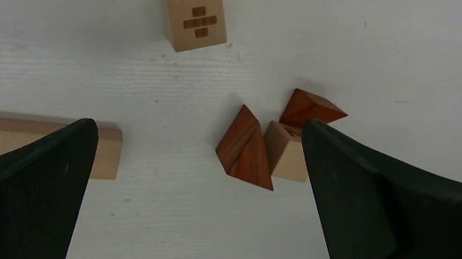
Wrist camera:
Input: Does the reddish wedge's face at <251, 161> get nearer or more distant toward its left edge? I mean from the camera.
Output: nearer
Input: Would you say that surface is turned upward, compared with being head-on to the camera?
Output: no
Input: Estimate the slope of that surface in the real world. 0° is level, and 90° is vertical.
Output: 2°
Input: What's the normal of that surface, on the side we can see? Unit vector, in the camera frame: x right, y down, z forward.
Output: (0.29, 0.45, -0.84)
